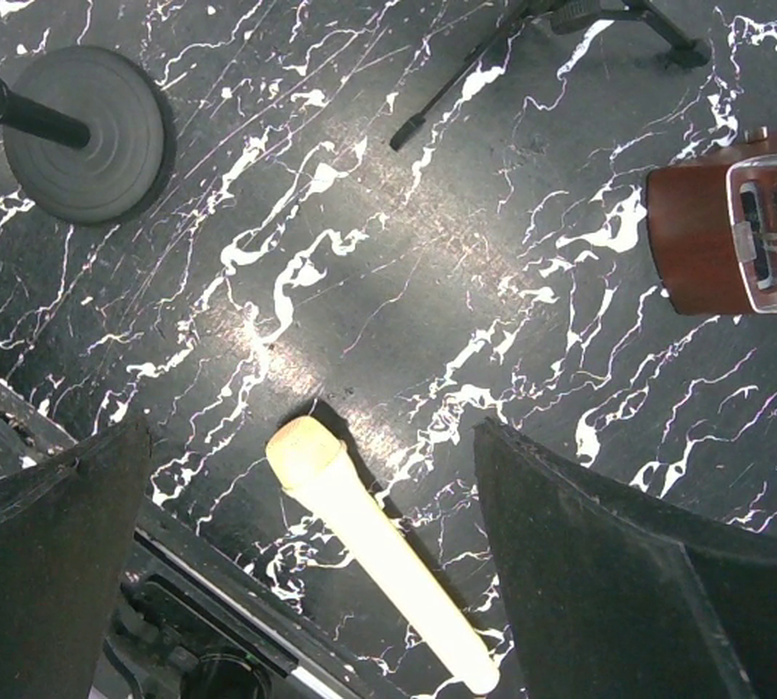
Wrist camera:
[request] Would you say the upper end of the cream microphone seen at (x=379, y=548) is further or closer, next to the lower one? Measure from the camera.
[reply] closer
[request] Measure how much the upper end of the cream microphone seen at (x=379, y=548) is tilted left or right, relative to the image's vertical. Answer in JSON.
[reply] {"direction": "left", "degrees": 39}
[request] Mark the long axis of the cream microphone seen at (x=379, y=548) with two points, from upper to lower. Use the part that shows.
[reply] (x=282, y=427) and (x=492, y=689)
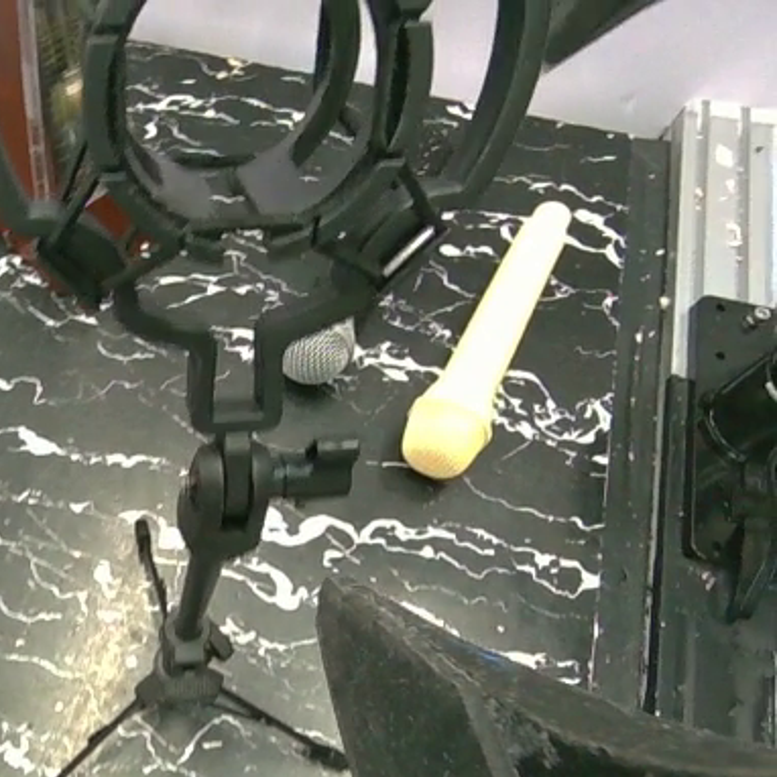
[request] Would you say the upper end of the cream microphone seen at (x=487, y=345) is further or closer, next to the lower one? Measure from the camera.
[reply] further
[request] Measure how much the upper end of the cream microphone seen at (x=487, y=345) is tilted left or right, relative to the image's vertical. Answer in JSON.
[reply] {"direction": "right", "degrees": 27}
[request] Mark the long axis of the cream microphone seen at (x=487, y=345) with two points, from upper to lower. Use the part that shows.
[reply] (x=559, y=202) and (x=421, y=474)
